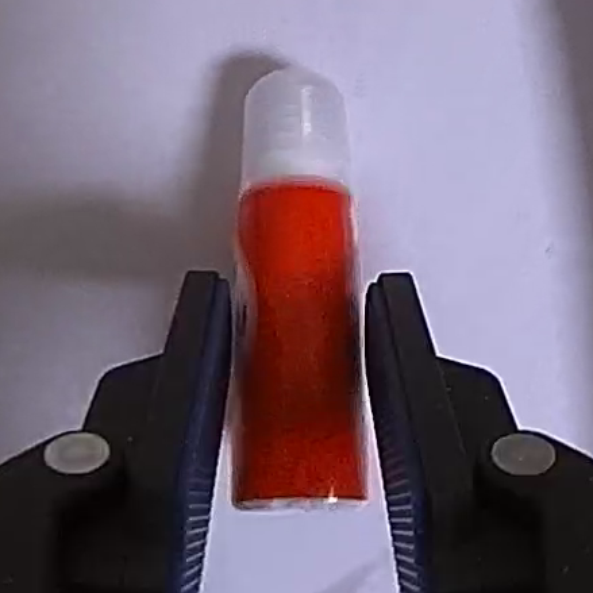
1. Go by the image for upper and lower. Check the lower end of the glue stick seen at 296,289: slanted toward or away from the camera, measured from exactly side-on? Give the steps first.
Ends: lower 298,507; upper 293,69
Axis, upper to lower (right, down, forward): x=0.01, y=0.95, z=-0.31
Result: toward the camera
